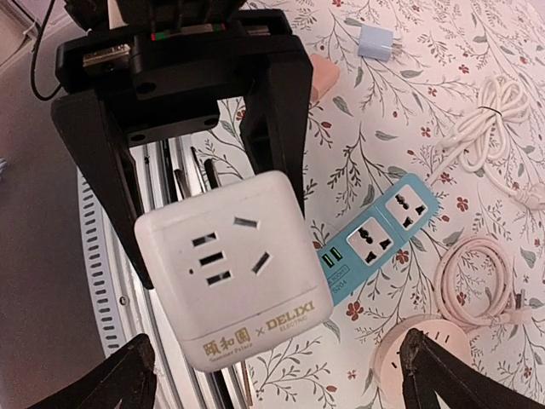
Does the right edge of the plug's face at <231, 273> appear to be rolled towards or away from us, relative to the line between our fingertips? away
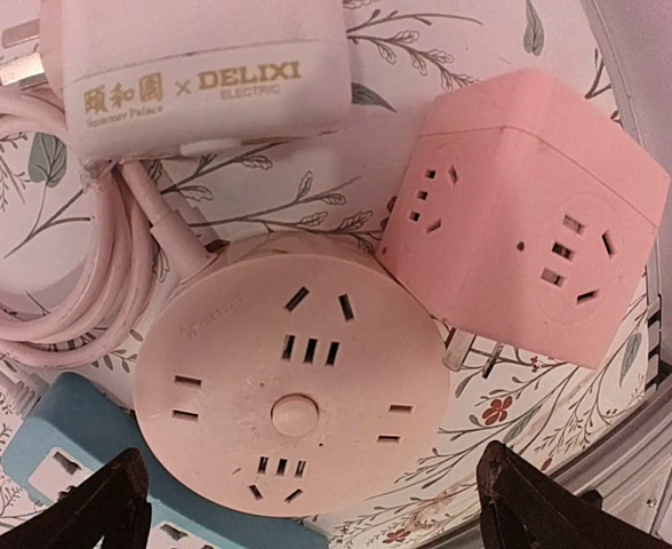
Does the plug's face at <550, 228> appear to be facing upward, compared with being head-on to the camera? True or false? false
